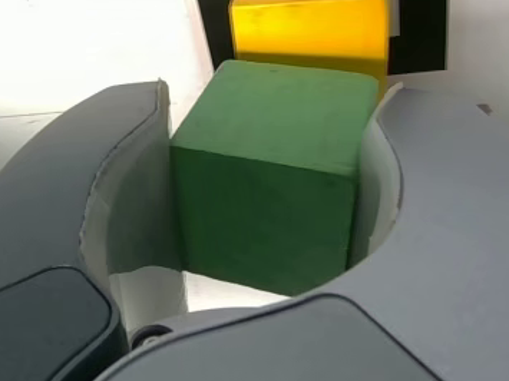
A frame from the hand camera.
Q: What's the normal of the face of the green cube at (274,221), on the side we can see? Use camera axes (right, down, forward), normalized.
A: x=-0.24, y=0.58, z=-0.78
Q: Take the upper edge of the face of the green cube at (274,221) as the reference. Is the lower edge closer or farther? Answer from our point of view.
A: Farther.
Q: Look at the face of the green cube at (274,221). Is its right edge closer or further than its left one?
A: Closer.
